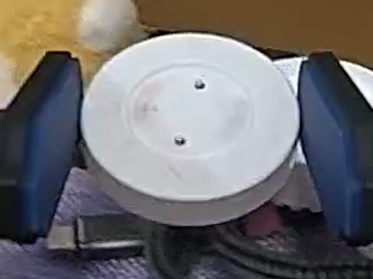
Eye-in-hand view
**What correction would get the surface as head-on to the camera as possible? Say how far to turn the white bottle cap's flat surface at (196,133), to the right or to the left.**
turn it 2° right

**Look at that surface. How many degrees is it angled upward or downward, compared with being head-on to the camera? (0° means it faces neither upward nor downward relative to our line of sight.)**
32° up

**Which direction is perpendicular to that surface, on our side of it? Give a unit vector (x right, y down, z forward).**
[-0.04, -0.53, -0.85]

